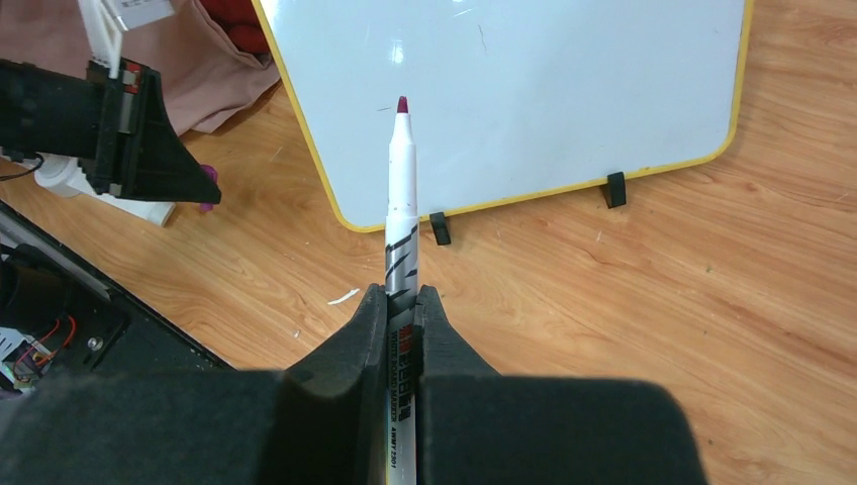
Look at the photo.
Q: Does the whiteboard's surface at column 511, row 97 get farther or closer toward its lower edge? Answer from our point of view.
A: Farther.
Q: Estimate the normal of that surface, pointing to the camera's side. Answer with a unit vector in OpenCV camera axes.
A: (0.00, 0.53, -0.85)
